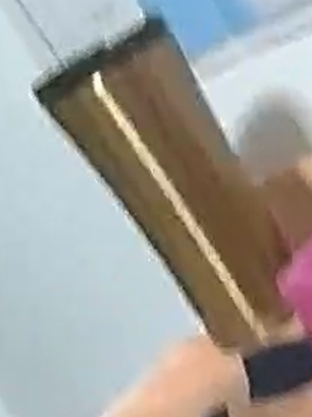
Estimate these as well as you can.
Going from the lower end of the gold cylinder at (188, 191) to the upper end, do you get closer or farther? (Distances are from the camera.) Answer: Closer.
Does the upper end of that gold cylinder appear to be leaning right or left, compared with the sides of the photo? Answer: Left.
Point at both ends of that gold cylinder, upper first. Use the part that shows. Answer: (104, 42) and (271, 342)
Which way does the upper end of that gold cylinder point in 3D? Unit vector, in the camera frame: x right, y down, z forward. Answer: [-0.48, -0.85, -0.20]
